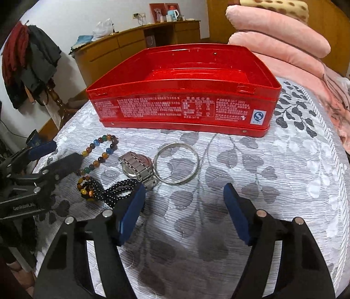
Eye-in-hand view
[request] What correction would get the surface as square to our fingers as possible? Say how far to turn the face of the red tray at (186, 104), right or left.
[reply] Turn it 13 degrees right
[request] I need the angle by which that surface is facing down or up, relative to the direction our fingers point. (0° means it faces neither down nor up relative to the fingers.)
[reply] 38 degrees down
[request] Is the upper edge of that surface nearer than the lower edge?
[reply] Yep
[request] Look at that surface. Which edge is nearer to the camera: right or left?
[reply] The right edge
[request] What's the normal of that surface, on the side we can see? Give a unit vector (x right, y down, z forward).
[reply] x=-0.23, y=0.78, z=-0.59
